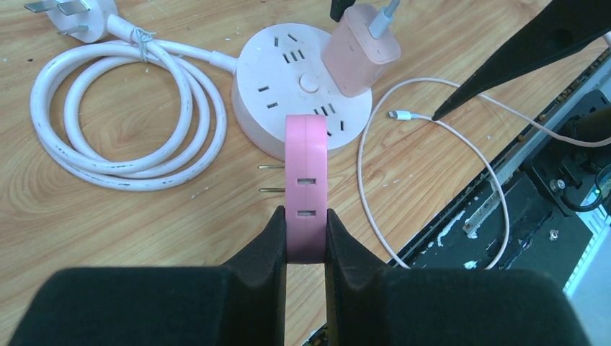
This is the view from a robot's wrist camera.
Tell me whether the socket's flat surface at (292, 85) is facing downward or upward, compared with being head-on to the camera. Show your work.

Normal (right, down, forward): x=0.31, y=-0.28, z=-0.91
Result: Upward

